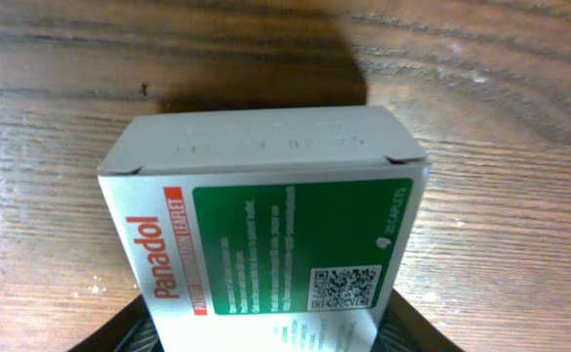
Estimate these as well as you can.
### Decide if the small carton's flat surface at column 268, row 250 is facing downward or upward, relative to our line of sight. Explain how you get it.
Normal (right, down, forward): [0.09, 0.52, -0.85]
Result: down

